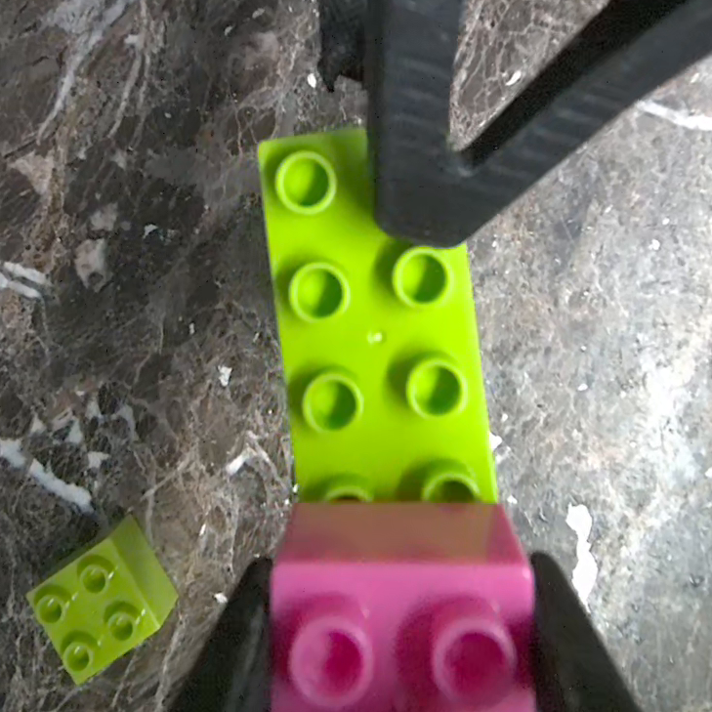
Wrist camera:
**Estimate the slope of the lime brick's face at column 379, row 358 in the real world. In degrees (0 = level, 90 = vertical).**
3°.

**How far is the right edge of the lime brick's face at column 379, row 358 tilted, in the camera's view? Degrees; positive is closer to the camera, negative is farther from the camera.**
2

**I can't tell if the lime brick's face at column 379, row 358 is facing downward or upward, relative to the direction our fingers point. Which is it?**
Upward.

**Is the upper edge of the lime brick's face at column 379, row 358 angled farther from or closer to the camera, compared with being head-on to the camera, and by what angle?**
Closer to the camera by 7°.

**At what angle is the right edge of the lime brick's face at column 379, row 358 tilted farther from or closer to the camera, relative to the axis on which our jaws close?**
Closer to the camera by 1°.

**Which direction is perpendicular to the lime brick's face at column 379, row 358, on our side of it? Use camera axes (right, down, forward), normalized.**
(-0.07, 0.12, -0.99)

